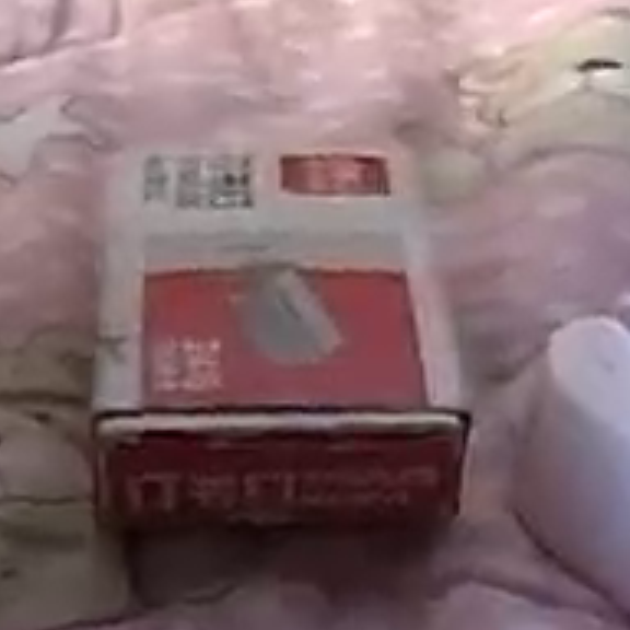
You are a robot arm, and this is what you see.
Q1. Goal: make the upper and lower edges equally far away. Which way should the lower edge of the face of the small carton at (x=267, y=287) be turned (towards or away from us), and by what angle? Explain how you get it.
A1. Normal (right, down, forward): [0.04, -0.86, -0.50]
Result: turn it away from us by 61 deg

